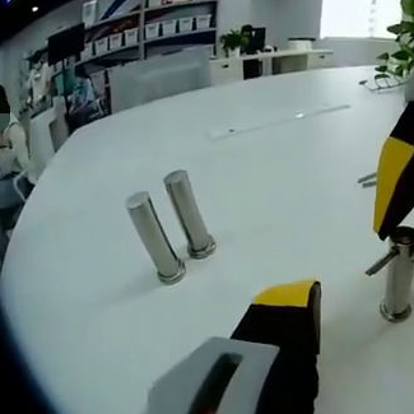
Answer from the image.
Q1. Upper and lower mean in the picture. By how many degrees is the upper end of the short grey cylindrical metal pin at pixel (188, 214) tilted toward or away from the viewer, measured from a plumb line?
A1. Away by 1 deg

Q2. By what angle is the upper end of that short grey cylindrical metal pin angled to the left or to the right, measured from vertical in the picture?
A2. Left by 20 deg

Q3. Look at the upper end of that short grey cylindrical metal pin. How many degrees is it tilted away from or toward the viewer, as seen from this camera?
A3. Toward by 30 deg

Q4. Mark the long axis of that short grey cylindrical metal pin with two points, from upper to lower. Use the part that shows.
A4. (174, 171) and (206, 256)

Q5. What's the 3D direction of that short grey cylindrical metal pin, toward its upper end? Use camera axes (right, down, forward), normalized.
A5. (-0.28, -0.82, -0.49)

